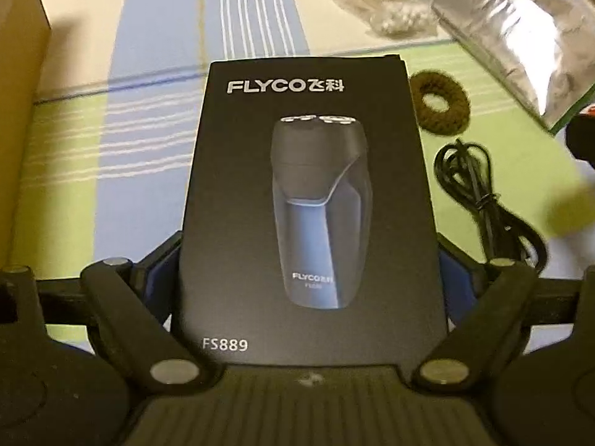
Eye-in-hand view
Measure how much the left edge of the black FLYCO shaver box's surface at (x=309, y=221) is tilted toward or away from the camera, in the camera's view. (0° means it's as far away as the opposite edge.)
0°
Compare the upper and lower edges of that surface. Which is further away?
Upper
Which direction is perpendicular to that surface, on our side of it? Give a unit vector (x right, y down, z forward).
x=-0.03, y=-0.43, z=-0.90
